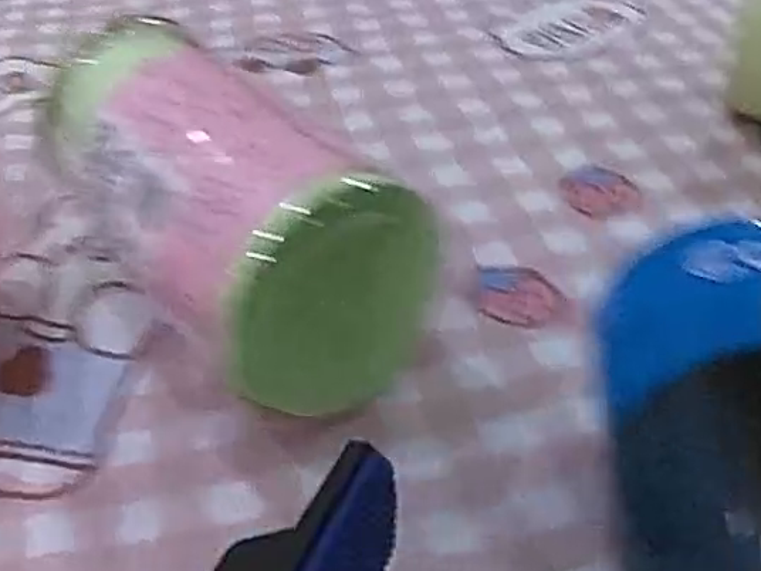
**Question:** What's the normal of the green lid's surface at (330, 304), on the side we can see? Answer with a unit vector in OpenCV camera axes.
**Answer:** [0.62, 0.42, -0.67]

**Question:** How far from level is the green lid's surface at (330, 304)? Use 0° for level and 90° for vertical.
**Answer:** 85°.

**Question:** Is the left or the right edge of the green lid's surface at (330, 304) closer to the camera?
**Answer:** Left.

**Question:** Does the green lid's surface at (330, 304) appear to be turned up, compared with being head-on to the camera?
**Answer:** No.

